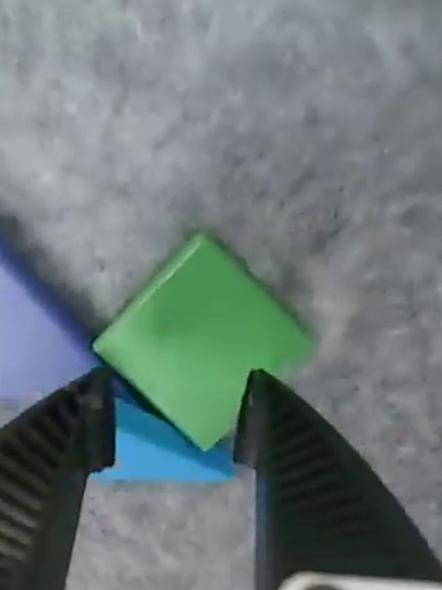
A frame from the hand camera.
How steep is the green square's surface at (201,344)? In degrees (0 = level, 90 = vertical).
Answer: 2 degrees.
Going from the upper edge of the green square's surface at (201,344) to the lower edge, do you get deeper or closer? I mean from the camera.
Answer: Deeper.
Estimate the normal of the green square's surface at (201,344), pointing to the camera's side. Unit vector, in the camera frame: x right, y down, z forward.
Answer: (0.10, 0.33, -0.94)
